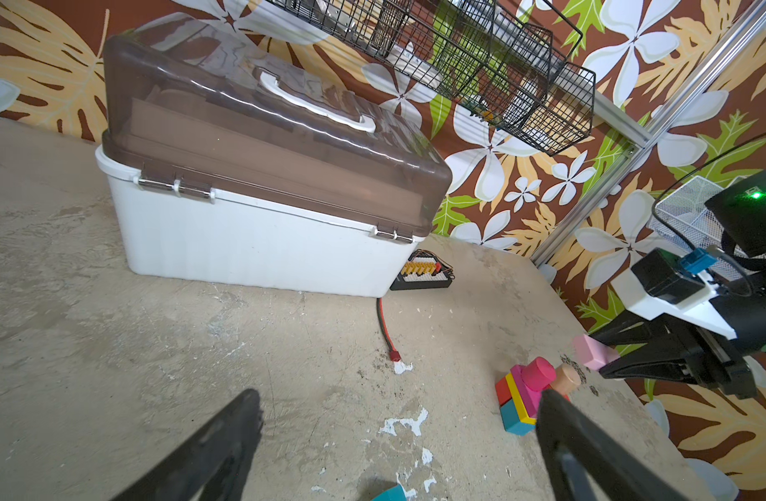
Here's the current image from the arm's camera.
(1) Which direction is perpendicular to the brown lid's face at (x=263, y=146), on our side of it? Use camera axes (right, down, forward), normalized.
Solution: x=0.22, y=0.61, z=-0.76
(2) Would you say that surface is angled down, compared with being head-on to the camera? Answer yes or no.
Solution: yes
